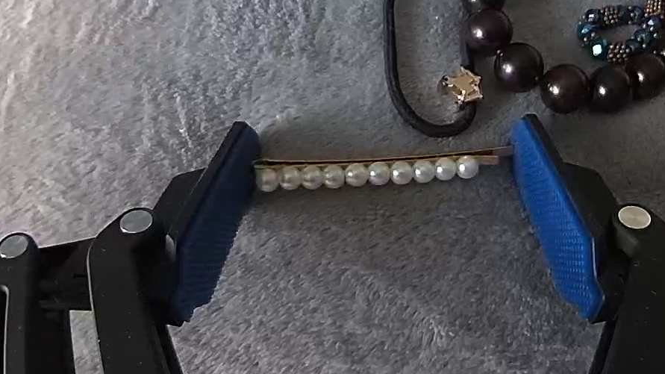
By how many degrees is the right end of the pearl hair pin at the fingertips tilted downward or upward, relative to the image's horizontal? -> upward by 4 degrees
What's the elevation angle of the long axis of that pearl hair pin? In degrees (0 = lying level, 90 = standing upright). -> 1 degree
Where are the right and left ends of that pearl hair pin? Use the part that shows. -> (511,158) and (255,177)
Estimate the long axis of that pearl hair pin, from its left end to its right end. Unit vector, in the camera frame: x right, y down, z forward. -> (0.99, -0.06, -0.10)
